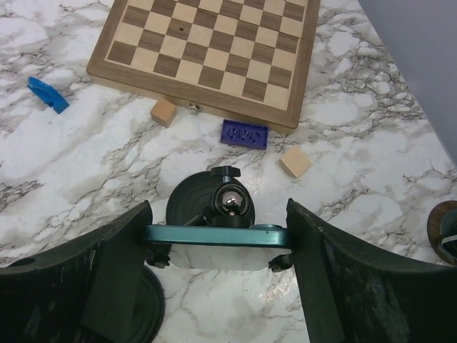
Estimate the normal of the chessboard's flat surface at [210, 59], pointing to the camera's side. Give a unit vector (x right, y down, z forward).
(0.12, -0.23, -0.97)
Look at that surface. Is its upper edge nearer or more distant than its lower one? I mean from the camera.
more distant
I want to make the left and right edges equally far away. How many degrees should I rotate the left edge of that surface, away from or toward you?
turn it 5° away from me
